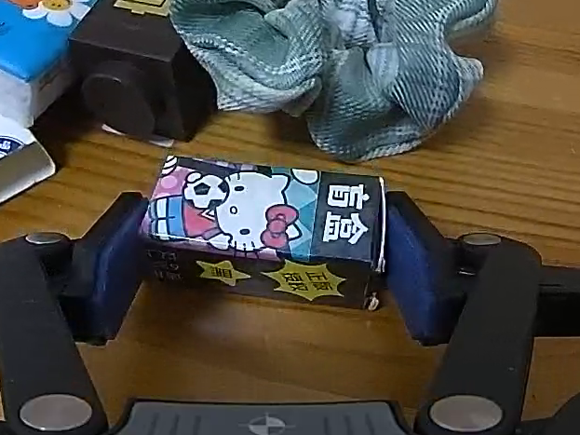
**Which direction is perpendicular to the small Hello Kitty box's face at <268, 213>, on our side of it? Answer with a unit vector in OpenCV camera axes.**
(-0.03, -0.53, -0.85)

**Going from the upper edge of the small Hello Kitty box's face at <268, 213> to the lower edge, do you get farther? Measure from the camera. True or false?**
False.

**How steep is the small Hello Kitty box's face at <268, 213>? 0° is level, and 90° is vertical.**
2°.

